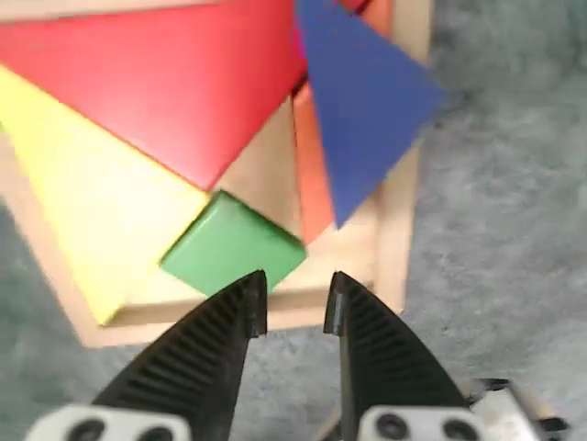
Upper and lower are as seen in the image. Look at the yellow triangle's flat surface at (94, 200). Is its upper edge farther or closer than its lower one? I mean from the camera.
closer
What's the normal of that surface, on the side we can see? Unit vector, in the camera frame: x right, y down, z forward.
(0.05, 0.58, -0.81)
